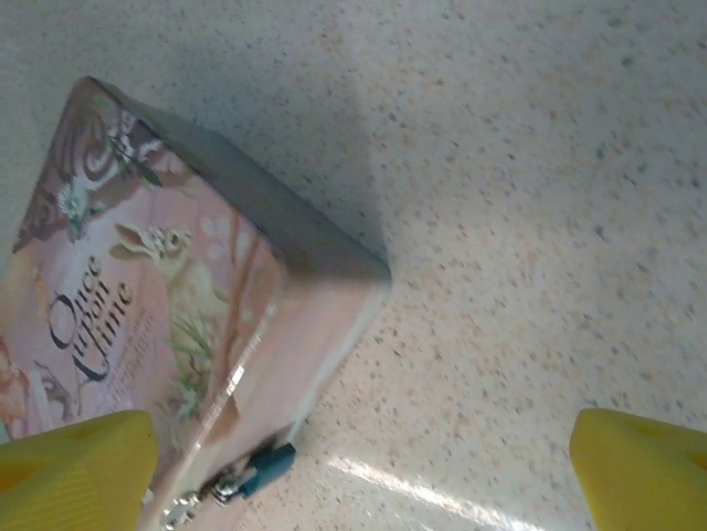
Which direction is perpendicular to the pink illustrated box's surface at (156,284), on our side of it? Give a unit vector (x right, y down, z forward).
[-0.51, -0.05, -0.86]
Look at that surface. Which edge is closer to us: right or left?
the right edge
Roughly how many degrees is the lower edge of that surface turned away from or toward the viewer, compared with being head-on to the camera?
1 degree toward the viewer
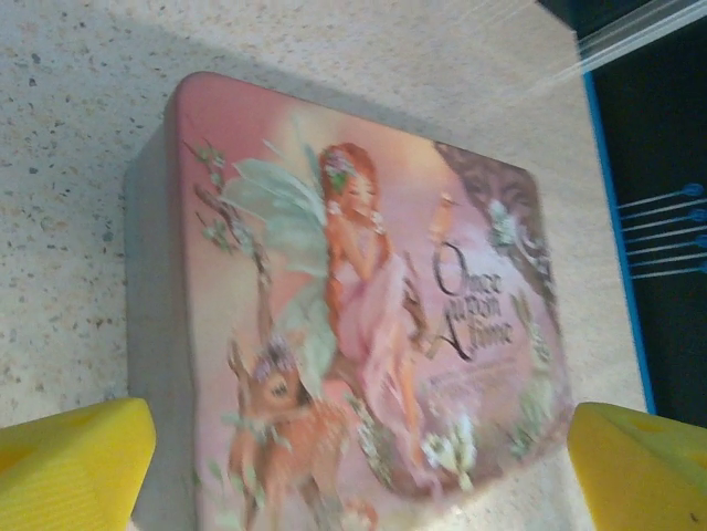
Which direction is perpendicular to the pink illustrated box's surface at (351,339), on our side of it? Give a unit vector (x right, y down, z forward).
[0.64, -0.16, -0.75]
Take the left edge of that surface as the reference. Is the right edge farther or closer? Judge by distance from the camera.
farther
